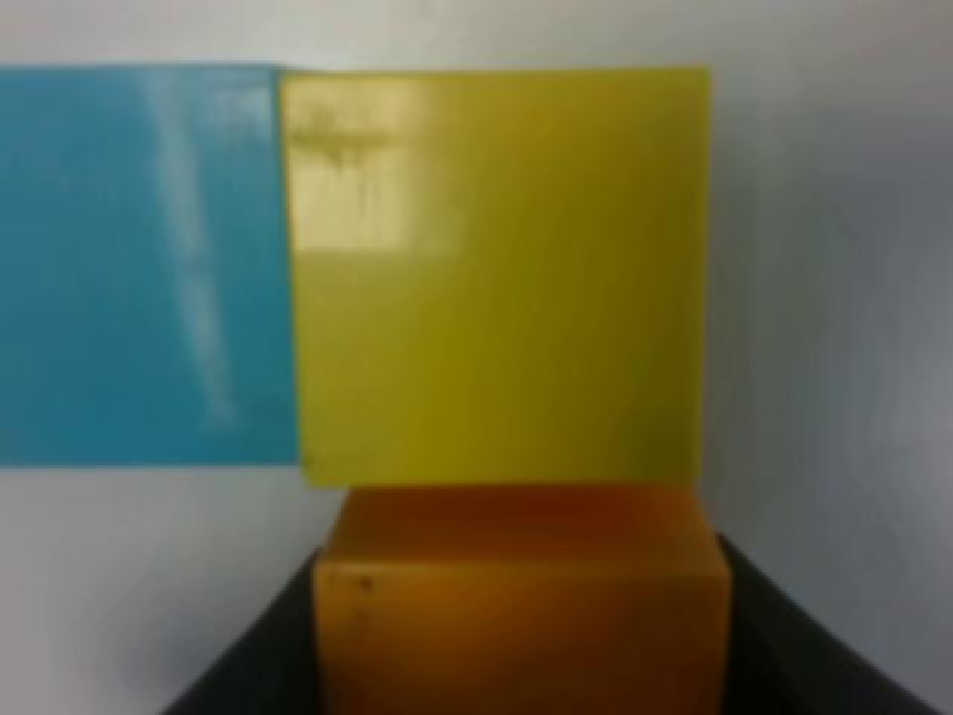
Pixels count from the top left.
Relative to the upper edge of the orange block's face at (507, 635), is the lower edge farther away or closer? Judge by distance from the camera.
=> farther away
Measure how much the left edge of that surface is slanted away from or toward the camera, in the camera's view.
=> 0°
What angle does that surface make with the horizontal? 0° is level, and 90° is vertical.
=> 3°
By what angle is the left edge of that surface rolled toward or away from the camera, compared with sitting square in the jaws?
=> away by 2°
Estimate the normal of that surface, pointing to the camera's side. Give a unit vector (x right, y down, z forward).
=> x=-0.03, y=0.20, z=-0.98
